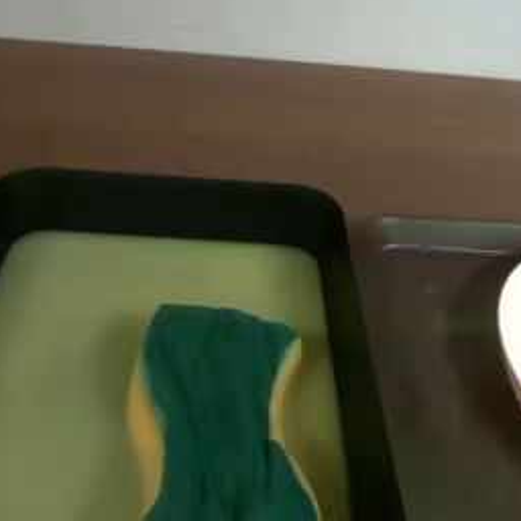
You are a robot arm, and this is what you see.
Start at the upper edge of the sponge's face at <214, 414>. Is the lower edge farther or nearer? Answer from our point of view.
Nearer.
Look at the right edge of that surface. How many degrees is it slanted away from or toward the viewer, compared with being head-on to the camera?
4° away from the viewer.
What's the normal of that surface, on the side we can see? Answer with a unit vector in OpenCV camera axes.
(0.10, -0.75, -0.65)
